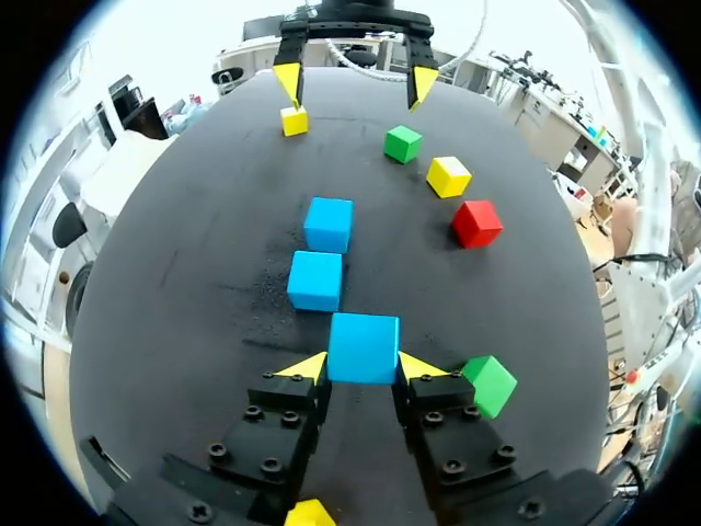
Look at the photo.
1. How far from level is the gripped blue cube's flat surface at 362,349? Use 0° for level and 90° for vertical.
5 degrees
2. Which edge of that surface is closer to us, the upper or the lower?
the lower edge
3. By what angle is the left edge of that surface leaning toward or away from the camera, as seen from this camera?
1 degree away from the camera
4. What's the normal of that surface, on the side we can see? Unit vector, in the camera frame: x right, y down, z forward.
x=-0.05, y=-0.51, z=-0.86
